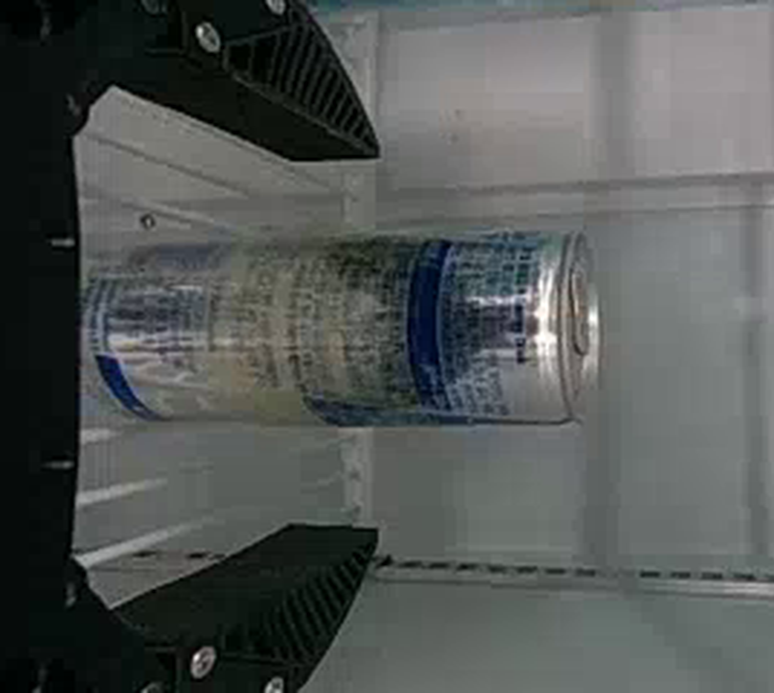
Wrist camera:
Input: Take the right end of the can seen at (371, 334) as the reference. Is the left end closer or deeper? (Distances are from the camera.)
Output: deeper
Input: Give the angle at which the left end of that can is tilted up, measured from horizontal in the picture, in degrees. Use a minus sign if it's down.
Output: 1
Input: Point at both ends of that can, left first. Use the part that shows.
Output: (82, 330) and (596, 337)
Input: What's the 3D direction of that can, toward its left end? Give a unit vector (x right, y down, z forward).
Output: x=-0.87, y=-0.02, z=0.49
